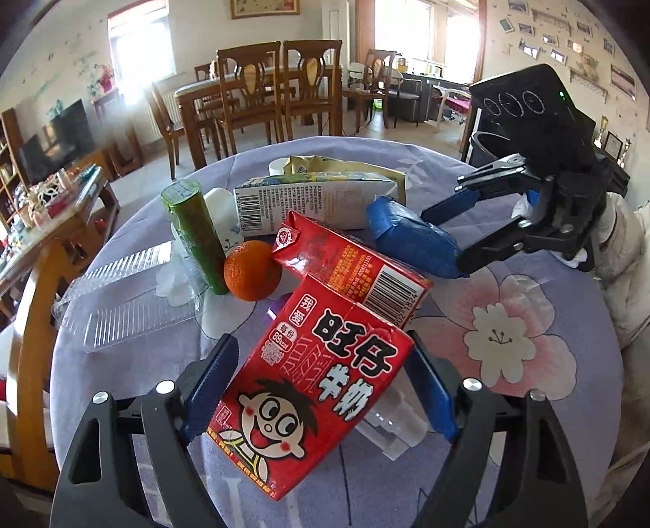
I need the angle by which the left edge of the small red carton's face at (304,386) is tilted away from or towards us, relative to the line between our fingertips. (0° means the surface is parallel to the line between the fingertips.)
17 degrees away

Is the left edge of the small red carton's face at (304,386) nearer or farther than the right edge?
Farther

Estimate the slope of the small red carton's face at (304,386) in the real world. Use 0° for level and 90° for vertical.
23 degrees

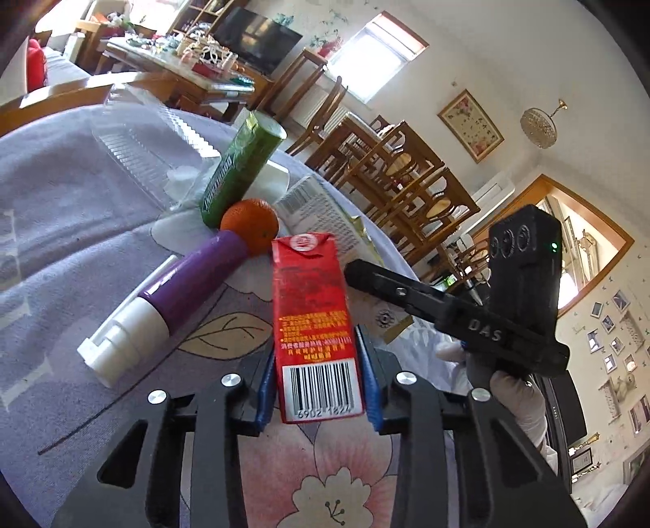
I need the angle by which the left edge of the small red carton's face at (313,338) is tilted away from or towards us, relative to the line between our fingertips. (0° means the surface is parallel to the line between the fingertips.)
0 degrees

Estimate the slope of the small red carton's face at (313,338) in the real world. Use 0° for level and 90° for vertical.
39 degrees

